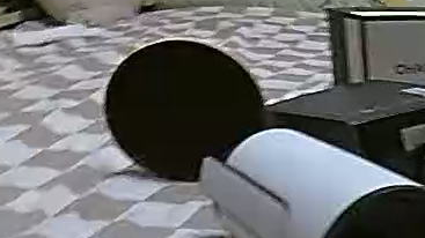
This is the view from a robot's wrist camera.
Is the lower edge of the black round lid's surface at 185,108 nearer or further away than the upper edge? Further away
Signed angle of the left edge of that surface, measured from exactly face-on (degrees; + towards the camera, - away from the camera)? -10
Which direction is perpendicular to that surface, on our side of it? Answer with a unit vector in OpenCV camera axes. x=-0.14, y=0.18, z=-0.97
